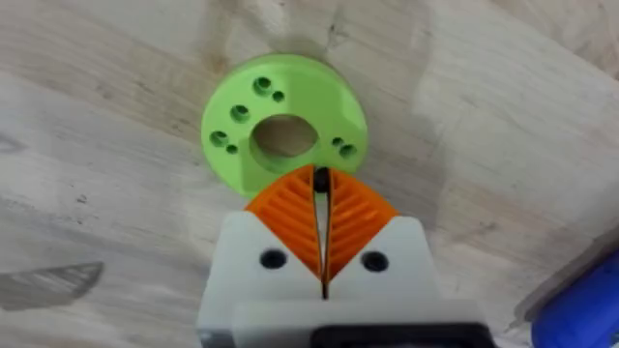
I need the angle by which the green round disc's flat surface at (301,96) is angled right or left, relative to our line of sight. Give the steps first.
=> Normal (right, down, forward): [0.00, 0.57, -0.82]
Result: left by 1°
